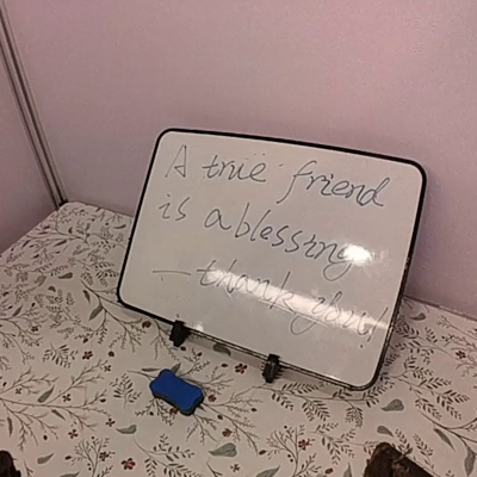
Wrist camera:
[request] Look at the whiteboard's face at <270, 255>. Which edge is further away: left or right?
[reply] the left edge
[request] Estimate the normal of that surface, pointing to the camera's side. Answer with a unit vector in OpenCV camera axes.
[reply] [-0.38, -0.15, -0.91]
